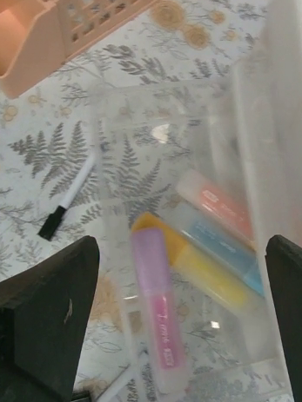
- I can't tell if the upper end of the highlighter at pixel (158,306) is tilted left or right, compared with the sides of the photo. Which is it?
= left
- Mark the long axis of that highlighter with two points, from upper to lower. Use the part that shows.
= (144,229) and (173,393)
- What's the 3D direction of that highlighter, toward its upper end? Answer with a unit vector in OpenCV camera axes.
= [-0.17, -0.98, -0.04]
